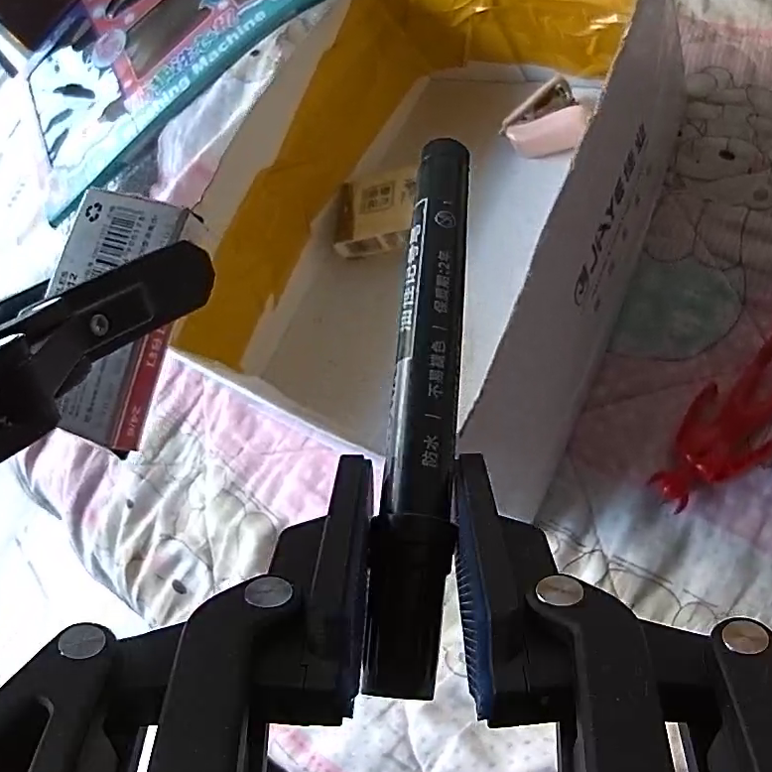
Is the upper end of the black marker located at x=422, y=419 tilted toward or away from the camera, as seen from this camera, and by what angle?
27° away from the camera.
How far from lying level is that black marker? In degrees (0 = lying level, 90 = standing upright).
4°.
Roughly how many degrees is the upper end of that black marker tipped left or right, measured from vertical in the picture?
5° right.
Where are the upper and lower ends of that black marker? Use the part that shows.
x=444, y=138 and x=396, y=697
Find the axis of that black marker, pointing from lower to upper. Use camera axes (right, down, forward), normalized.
(0.10, -0.90, 0.41)
